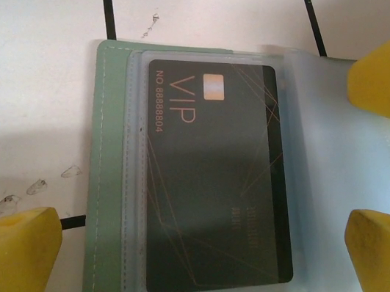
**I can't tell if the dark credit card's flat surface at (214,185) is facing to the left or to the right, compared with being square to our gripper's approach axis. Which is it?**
Right.

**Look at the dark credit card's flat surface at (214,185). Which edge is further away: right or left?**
Right.

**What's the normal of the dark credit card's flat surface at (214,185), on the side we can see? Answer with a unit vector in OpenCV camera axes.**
(0.16, -0.16, -0.97)

